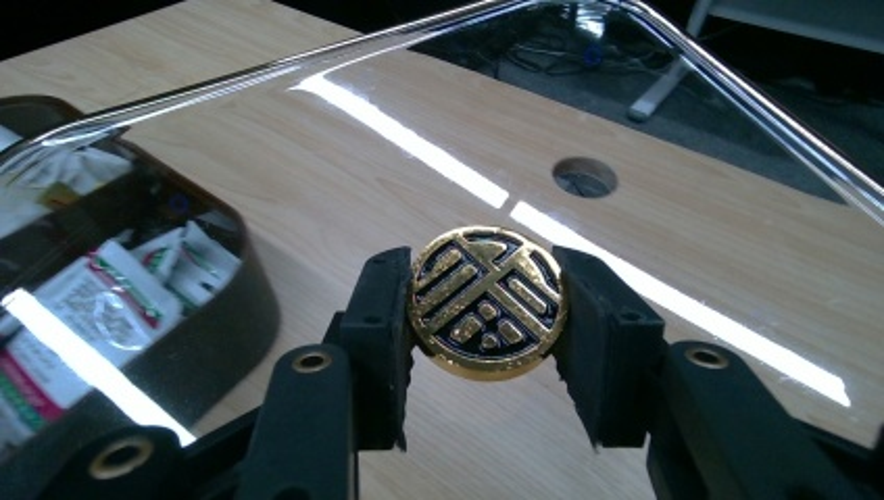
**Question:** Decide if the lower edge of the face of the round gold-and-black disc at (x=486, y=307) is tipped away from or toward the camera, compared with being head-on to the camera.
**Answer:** Toward the camera

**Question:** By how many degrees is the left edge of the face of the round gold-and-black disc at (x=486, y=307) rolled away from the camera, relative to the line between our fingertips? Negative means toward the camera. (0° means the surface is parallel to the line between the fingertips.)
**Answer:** 5

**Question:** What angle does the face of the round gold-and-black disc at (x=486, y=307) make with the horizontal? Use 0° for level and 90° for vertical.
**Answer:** 14°

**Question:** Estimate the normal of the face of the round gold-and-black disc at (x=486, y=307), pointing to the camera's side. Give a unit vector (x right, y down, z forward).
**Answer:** [-0.07, -0.46, -0.88]

